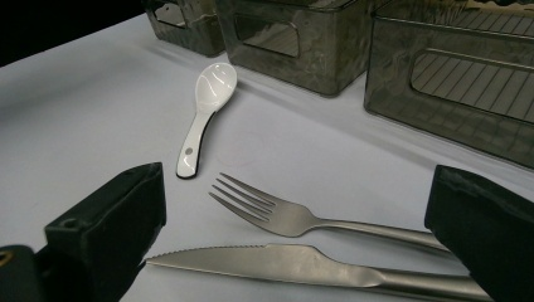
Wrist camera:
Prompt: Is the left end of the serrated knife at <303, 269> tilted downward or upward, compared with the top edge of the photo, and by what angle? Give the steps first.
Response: Ends: left <149, 251>; right <489, 290>
Result: upward by 7 deg

